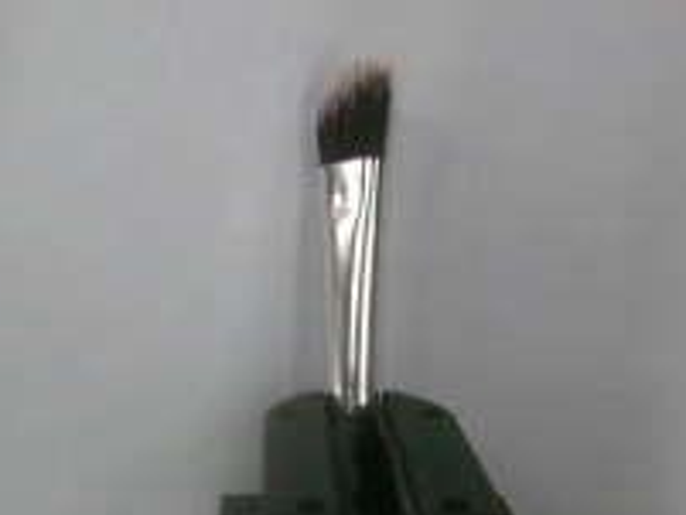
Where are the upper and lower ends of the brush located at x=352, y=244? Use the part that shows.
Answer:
x=354, y=63 and x=350, y=411
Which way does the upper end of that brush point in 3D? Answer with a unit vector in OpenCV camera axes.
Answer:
[0.00, -0.99, 0.13]
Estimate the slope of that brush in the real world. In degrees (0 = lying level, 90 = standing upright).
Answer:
3°
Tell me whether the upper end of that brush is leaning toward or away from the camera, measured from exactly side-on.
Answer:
away
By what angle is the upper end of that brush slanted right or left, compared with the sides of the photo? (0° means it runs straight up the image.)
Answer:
1° right
